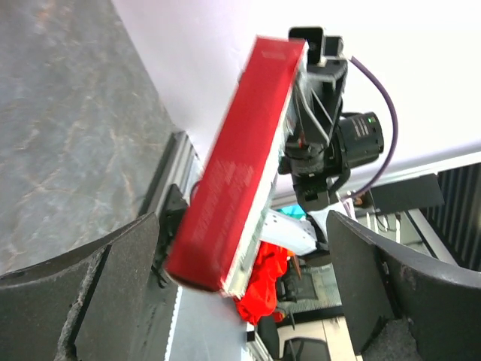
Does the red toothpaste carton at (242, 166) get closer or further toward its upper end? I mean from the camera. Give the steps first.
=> Ends: upper (283, 35); lower (203, 291)
Axis, lower to upper (right, down, forward): [0.28, -0.91, 0.31]
Result: Further.
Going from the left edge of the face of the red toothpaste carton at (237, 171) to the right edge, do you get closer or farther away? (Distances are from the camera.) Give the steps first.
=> Normal (right, down, forward): [-0.19, -0.39, -0.90]
Result: Closer.
